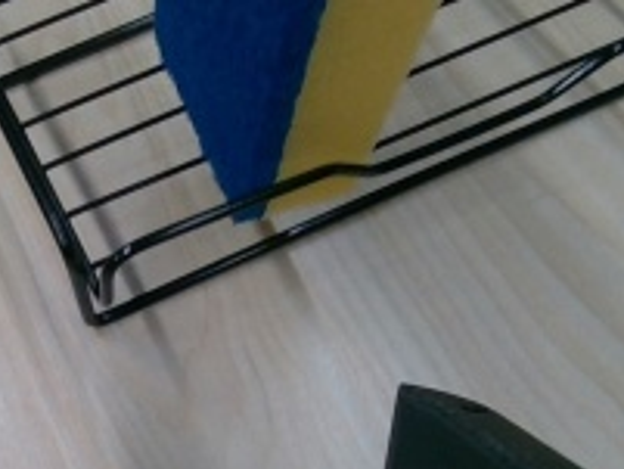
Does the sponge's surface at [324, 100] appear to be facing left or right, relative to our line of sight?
right
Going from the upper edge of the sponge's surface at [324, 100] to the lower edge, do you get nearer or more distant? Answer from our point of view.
more distant
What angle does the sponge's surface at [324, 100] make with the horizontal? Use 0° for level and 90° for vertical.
90 deg
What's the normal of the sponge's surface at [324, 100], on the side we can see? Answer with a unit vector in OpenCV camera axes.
[0.36, 0.81, -0.47]
